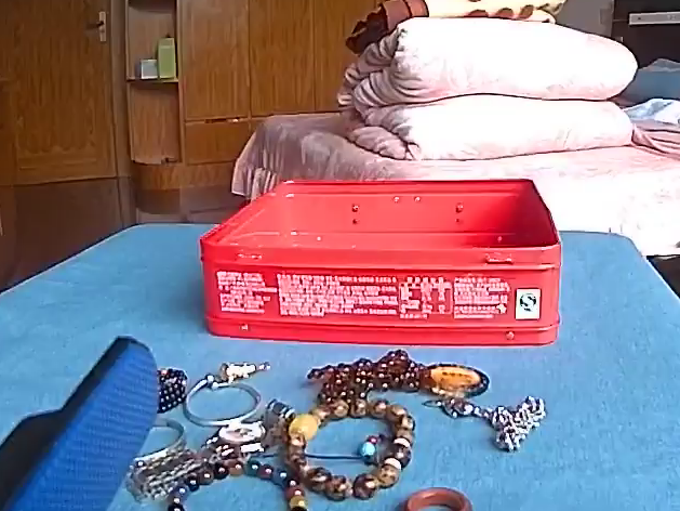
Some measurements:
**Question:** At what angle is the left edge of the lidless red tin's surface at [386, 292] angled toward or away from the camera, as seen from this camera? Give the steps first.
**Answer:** Normal (right, down, forward): (-0.20, 0.28, -0.94)
Result: Away by 8 deg.

